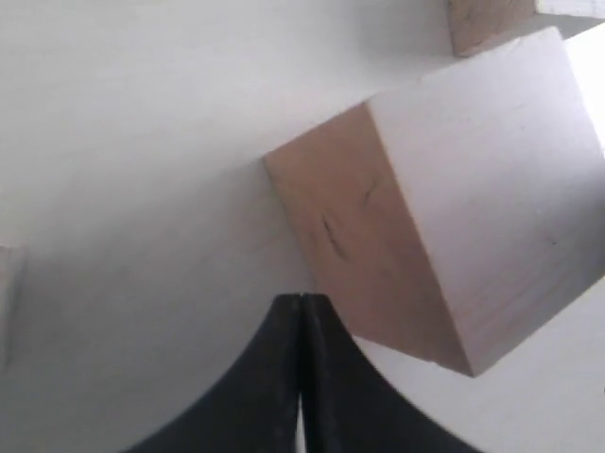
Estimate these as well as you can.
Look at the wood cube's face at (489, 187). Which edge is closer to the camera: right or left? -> Left
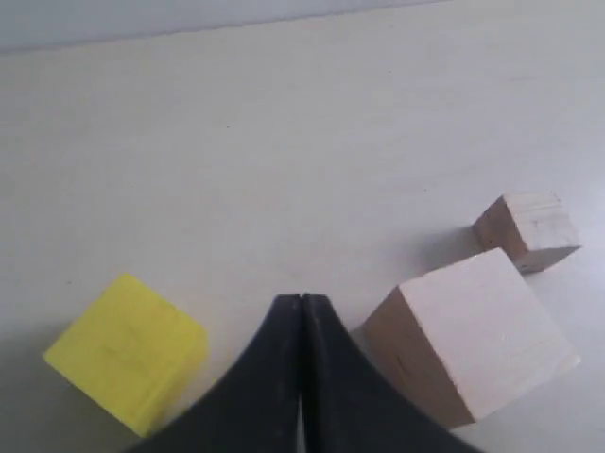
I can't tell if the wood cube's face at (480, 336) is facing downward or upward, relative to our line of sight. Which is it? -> Up
